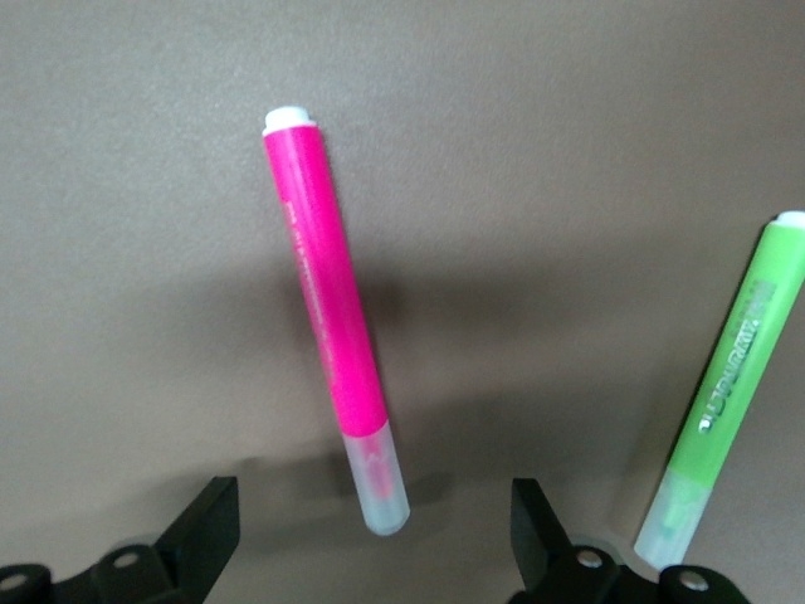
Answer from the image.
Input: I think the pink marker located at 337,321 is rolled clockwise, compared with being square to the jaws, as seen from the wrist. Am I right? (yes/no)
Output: No
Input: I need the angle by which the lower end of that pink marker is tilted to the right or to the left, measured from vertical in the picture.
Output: 14 degrees right
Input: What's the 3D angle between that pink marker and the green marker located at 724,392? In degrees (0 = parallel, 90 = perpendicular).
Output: 25 degrees
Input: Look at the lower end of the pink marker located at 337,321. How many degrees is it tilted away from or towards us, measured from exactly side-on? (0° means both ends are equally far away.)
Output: 17 degrees away
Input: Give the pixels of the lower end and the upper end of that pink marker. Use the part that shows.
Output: 391,533 and 284,107
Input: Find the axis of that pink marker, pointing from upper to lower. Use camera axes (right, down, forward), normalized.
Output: [0.20, 0.95, 0.23]
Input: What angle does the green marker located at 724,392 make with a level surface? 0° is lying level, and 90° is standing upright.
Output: 2 degrees
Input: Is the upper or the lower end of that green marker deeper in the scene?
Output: Lower
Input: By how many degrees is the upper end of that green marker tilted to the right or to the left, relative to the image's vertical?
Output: 22 degrees right
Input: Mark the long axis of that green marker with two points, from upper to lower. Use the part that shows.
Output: 799,211 and 653,566
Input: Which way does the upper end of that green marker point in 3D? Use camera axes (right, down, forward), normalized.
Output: [0.23, -0.95, -0.20]
